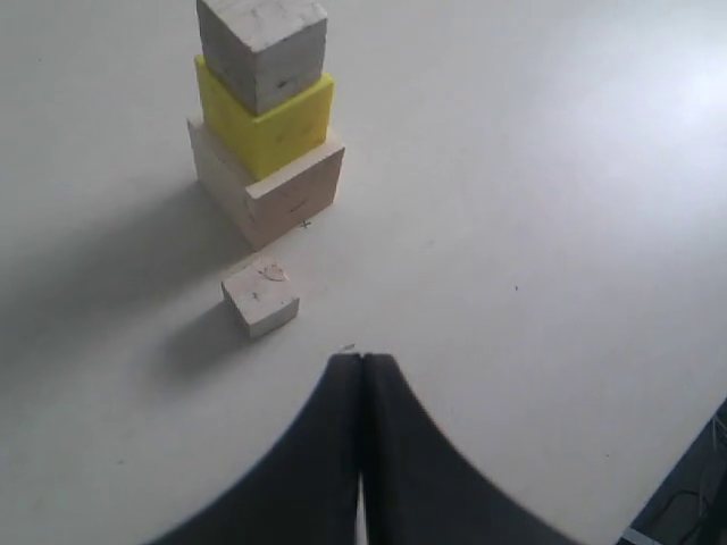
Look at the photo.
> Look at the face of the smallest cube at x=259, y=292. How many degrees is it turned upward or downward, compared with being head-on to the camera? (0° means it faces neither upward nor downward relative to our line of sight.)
20° up.
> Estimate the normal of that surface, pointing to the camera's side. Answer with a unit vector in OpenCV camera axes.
x=0.15, y=-0.38, z=-0.91
